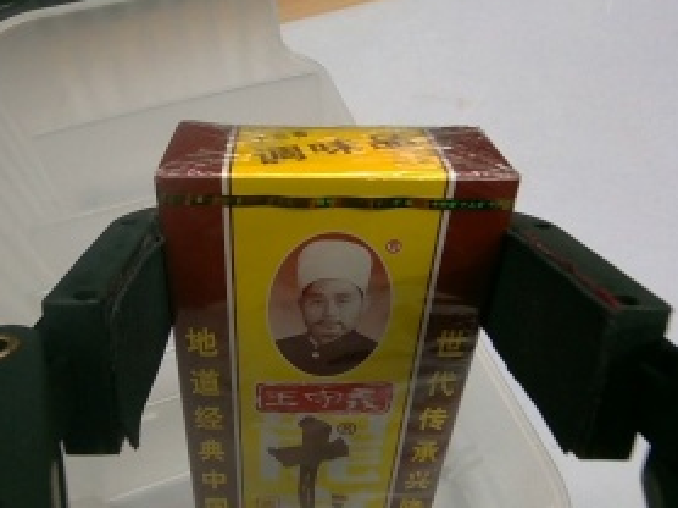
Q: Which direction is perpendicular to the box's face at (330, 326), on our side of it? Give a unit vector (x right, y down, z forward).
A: x=0.11, y=0.46, z=-0.88
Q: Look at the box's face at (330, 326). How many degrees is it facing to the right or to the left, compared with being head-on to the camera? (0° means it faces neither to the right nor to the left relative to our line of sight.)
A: 6 degrees to the right
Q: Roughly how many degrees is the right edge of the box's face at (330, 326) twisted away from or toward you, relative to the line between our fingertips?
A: 0 degrees
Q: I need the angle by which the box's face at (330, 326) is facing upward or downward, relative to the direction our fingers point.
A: 6 degrees downward
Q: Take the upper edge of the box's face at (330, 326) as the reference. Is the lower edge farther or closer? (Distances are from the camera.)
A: farther
